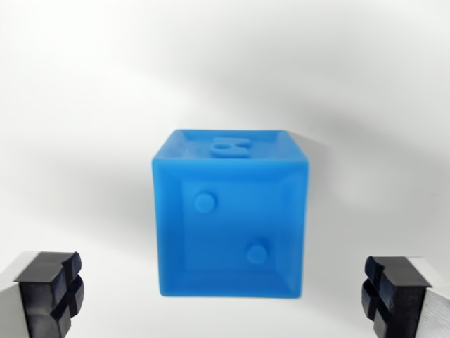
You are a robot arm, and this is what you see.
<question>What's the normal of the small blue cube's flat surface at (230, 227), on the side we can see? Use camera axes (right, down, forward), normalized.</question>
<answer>[-0.02, 0.27, -0.96]</answer>
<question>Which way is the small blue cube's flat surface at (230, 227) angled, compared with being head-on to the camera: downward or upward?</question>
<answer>Down</answer>
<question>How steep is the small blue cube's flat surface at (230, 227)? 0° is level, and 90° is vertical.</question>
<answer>1 degree</answer>
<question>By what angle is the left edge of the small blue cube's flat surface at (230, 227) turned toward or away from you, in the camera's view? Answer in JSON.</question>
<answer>{"direction": "none", "degrees": 0}</answer>
